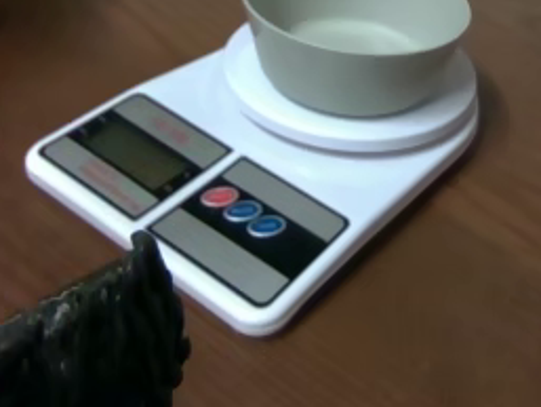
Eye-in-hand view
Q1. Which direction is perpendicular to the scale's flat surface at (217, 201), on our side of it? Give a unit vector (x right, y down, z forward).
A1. (-0.08, -0.66, -0.75)

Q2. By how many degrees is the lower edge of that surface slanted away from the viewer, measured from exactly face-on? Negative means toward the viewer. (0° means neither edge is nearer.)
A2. -42

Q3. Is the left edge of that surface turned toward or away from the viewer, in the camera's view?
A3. away

